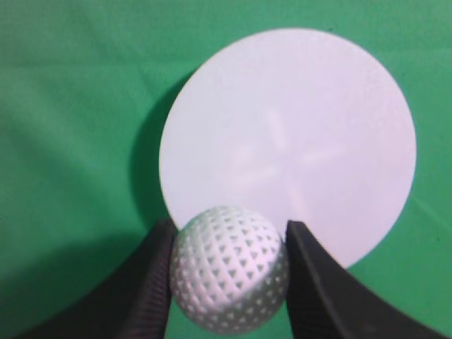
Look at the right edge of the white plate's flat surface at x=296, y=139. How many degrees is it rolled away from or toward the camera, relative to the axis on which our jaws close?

2 degrees toward

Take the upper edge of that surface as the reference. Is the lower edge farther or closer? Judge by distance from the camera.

Farther

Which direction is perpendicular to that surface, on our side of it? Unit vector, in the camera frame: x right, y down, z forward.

x=-0.05, y=0.23, z=-0.97

